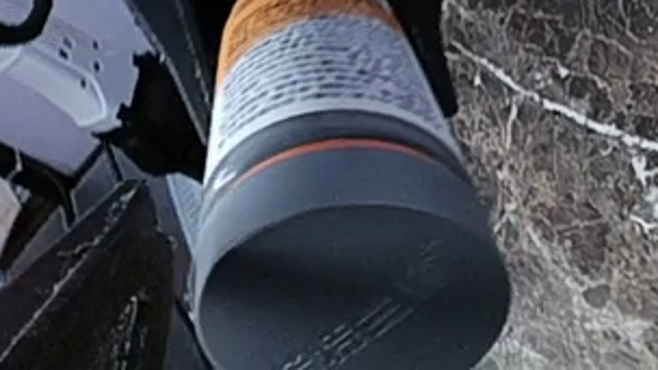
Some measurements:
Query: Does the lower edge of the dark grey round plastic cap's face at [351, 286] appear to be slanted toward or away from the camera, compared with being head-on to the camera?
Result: Away from the camera
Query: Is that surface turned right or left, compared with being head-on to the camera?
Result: Right
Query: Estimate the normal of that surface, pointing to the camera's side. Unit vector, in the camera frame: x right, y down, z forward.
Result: x=0.09, y=0.56, z=-0.82
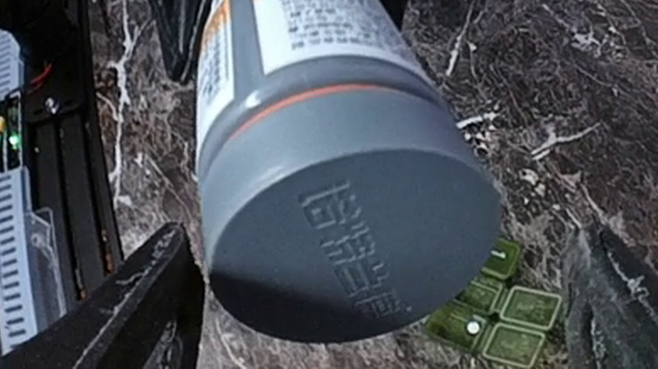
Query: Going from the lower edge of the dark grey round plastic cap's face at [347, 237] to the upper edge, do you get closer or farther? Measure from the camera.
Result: Closer
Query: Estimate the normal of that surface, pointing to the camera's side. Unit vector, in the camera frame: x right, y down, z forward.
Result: x=0.19, y=0.64, z=-0.75
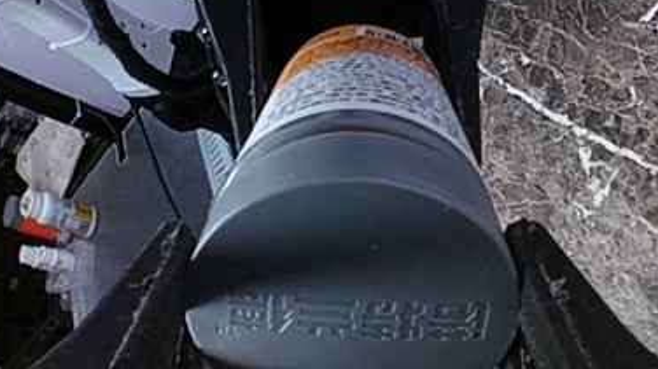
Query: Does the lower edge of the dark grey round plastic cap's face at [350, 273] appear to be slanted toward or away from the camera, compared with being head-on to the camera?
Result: Away from the camera
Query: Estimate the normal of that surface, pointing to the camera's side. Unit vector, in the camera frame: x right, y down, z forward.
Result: x=-0.07, y=0.44, z=-0.89
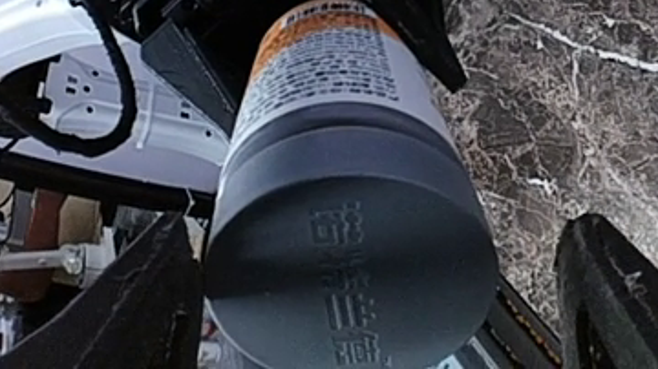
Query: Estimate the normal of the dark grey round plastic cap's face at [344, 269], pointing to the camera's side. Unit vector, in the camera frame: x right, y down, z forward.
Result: x=0.00, y=0.49, z=-0.87
